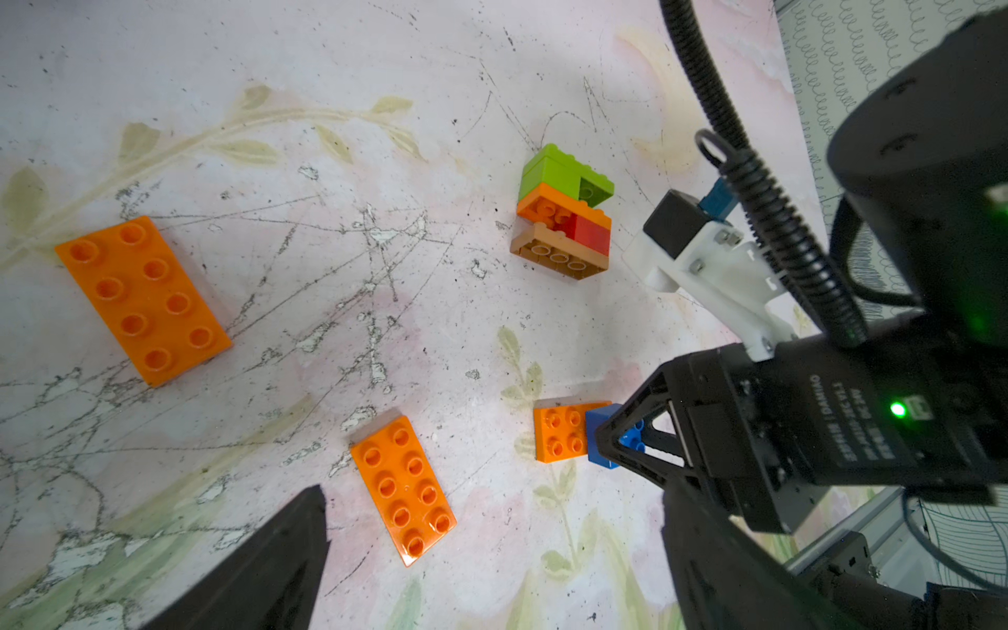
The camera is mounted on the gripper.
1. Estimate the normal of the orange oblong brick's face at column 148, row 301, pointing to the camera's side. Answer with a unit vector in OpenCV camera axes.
[0.50, -0.19, -0.84]
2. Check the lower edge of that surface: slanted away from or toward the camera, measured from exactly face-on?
toward the camera
